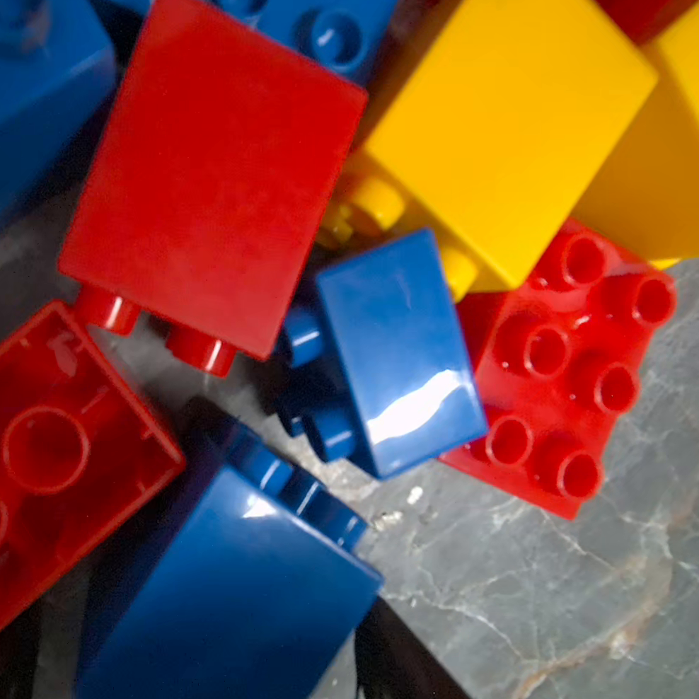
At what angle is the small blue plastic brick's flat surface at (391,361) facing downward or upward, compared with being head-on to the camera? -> 7° downward
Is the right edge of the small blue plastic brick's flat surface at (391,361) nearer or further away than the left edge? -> further away
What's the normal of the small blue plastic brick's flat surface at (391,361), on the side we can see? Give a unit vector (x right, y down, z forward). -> [0.41, 0.09, -0.91]
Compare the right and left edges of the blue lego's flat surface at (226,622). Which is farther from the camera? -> the right edge
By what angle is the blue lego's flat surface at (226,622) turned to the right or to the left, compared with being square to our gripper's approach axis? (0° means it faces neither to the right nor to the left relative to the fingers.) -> 8° to the right
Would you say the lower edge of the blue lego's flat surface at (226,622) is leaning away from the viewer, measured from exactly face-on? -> yes
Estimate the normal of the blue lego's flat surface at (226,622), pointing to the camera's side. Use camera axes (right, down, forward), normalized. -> [0.42, 0.08, -0.90]
